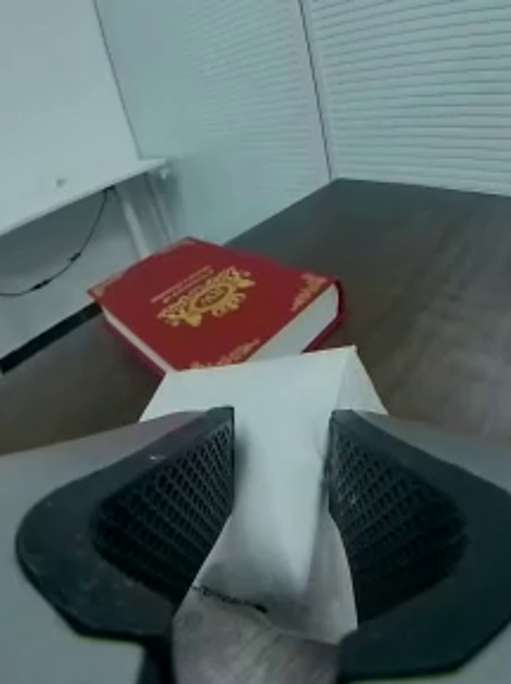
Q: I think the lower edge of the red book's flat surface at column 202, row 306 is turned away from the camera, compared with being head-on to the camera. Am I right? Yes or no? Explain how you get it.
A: Normal (right, down, forward): (-0.24, -0.73, -0.64)
Result: no
